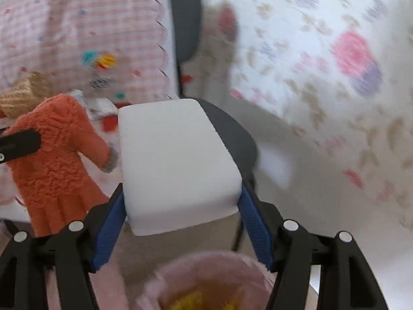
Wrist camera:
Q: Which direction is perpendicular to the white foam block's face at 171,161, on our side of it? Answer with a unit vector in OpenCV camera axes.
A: (0.11, -0.69, -0.71)
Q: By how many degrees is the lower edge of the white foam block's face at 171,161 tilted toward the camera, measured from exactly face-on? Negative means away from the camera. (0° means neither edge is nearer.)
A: 42
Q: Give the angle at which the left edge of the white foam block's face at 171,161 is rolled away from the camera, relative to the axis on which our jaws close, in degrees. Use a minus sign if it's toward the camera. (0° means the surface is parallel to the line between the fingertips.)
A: -1
